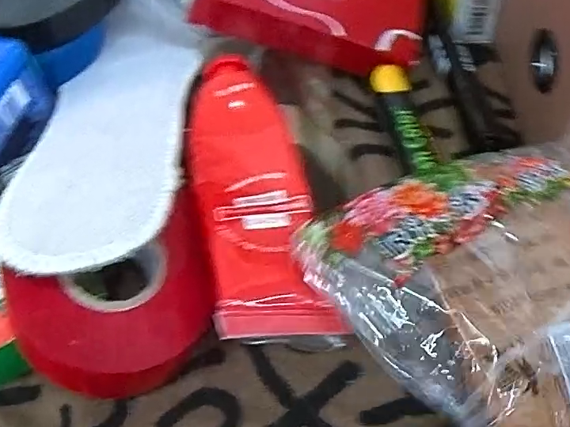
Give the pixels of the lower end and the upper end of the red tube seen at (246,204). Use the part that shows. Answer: (276,353) and (229,53)
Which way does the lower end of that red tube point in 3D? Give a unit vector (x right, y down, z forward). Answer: x=0.18, y=0.78, z=-0.60
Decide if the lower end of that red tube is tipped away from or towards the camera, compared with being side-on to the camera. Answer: towards
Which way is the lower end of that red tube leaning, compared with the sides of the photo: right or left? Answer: right
